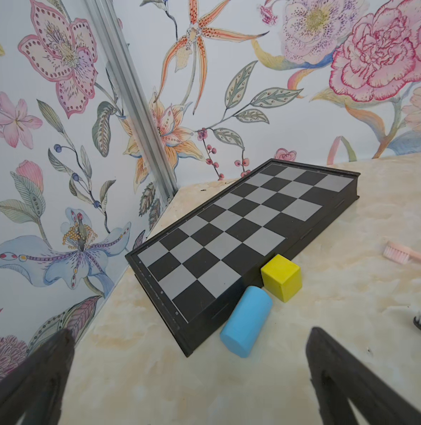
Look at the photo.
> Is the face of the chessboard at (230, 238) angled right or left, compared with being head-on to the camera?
left
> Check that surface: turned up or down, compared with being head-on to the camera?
up
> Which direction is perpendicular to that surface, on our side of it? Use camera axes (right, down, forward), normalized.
(-0.26, -0.81, -0.52)
